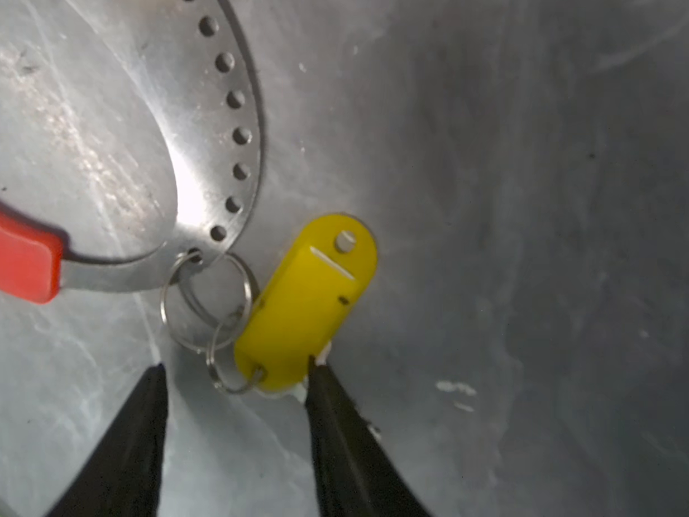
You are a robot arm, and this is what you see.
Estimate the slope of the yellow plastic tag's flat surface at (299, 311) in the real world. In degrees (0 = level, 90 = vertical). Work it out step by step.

Normal (right, down, forward): x=0.22, y=0.35, z=-0.91
Up: x=0.27, y=0.38, z=-0.88
Result: 4 degrees

